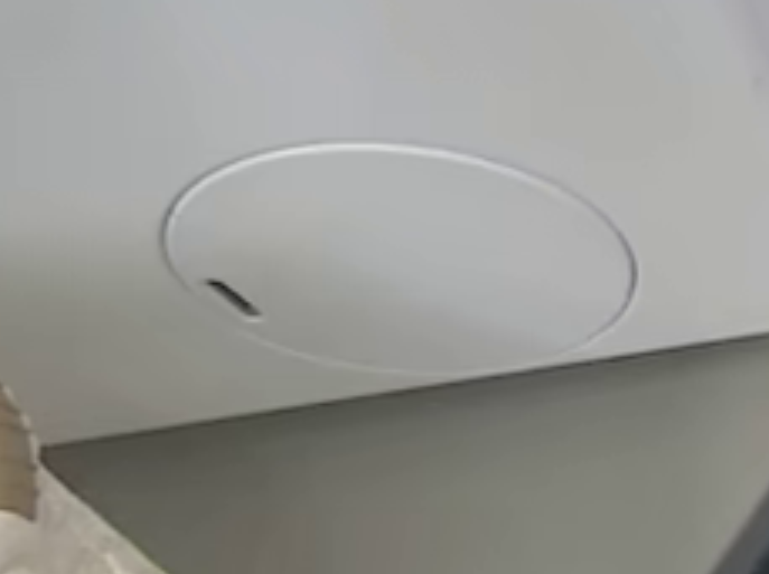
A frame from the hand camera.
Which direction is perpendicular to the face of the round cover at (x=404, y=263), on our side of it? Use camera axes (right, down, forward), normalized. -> x=-0.10, y=0.86, z=-0.49
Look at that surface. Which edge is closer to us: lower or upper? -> Upper.
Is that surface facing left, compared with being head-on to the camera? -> Yep.
